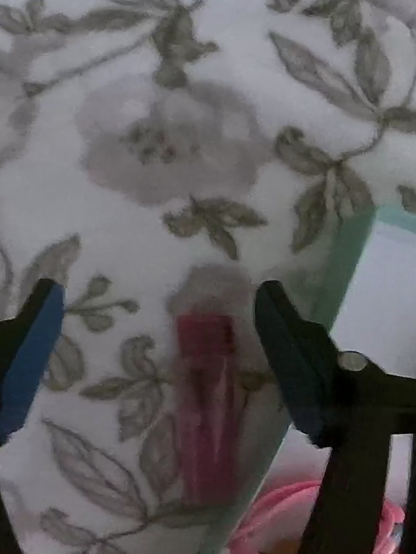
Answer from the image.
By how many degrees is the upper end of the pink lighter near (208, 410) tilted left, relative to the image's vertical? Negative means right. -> 1
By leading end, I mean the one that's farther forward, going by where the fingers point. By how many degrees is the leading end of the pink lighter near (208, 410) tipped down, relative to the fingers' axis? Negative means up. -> -62
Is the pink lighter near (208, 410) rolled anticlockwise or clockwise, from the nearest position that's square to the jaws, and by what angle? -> Anticlockwise by 3°.
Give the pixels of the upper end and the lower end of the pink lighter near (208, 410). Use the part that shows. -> (205, 313) and (209, 504)
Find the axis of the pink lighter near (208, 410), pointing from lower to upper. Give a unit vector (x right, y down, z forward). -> [-0.06, -1.00, -0.02]
